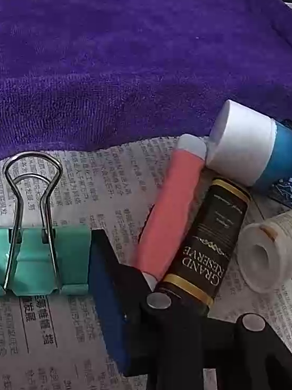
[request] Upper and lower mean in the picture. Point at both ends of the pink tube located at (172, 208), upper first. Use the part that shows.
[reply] (194, 137) and (145, 278)
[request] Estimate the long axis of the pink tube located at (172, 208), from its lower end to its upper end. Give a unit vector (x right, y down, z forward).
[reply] [0.32, -0.76, 0.57]
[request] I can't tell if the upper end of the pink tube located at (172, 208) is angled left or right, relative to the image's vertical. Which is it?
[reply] right
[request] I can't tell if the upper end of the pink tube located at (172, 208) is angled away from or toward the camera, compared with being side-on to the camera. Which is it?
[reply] away
